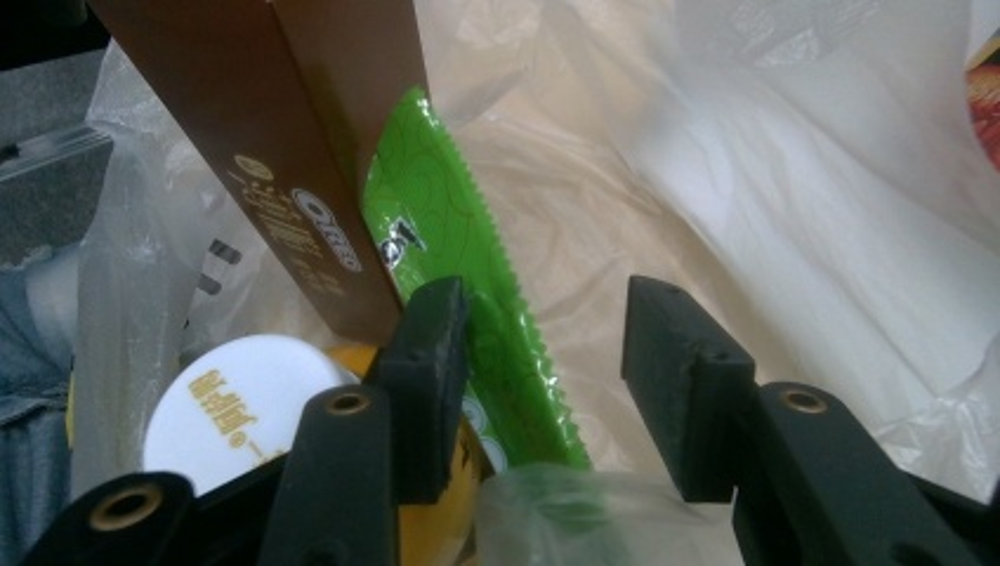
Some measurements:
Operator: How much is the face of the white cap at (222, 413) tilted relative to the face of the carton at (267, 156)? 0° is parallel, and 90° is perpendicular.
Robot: 89°
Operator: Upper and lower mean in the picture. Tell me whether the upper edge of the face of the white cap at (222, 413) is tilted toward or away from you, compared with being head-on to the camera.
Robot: away
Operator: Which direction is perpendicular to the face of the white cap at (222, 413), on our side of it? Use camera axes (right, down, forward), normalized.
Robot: [-0.02, -0.48, -0.88]
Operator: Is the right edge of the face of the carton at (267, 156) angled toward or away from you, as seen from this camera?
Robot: toward
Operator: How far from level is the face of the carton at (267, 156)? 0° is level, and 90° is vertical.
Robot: 87°
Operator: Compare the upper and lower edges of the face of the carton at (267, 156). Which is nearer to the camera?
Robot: upper
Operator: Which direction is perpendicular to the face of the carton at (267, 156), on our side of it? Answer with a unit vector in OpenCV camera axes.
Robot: [-0.36, 0.81, -0.46]
